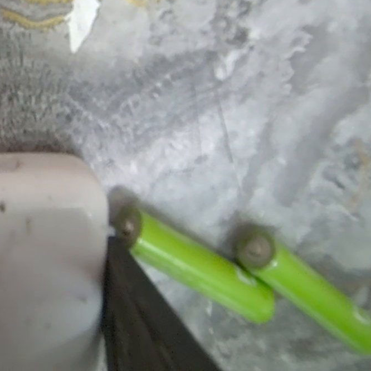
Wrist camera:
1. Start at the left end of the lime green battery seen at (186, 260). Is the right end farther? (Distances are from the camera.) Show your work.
Ends: right (273, 312); left (116, 219)
Axis, left to right (right, down, forward): x=0.72, y=0.40, z=0.57
Result: Yes.
